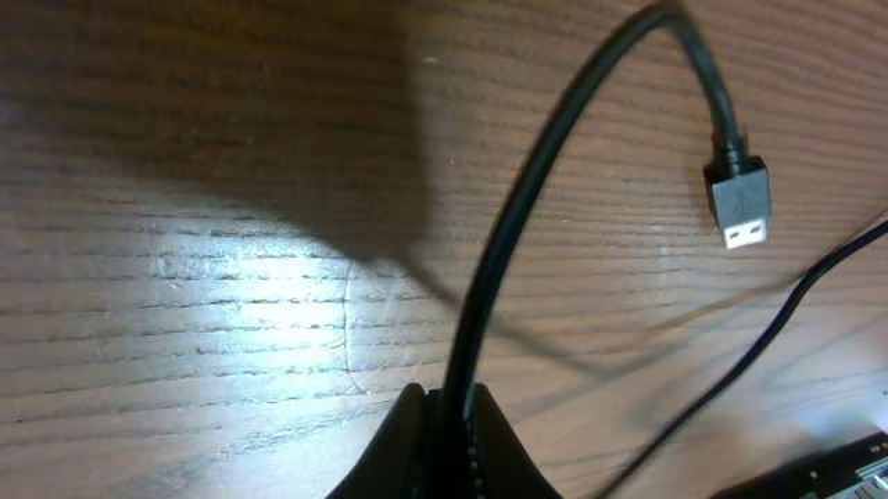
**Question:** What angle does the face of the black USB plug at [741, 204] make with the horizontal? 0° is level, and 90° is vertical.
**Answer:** 15 degrees

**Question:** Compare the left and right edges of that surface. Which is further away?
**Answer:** Right

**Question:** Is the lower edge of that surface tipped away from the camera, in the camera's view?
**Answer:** Yes

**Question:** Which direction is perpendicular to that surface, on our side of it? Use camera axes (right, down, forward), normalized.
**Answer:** (0.12, 0.65, -0.75)

